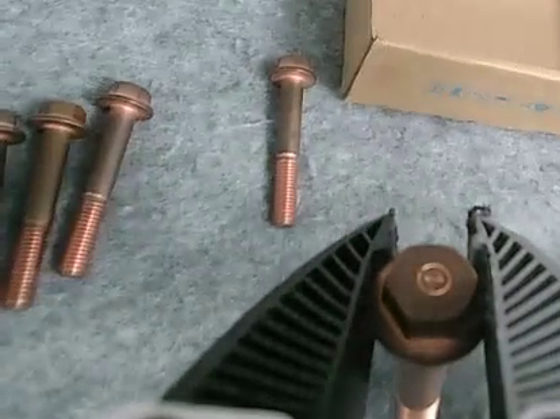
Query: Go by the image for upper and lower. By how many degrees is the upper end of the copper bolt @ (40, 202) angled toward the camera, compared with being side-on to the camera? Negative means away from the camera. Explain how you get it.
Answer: Ends: upper (63, 101); lower (17, 309)
Axis, lower to upper (right, down, forward): x=0.08, y=-0.97, z=0.21
Result: -11
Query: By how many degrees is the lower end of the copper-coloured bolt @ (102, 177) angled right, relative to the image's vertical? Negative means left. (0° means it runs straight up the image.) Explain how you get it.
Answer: Ends: lower (70, 276); upper (132, 83)
Result: -18
